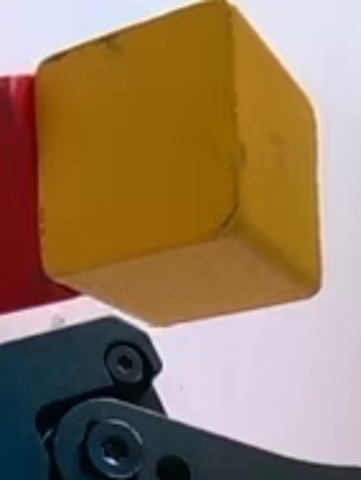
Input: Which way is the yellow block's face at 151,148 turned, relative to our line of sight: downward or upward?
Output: up
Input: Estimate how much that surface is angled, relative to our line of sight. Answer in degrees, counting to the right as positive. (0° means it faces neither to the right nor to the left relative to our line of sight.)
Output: -32
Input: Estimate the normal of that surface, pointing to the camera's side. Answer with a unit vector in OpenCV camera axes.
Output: [-0.48, -0.24, -0.85]
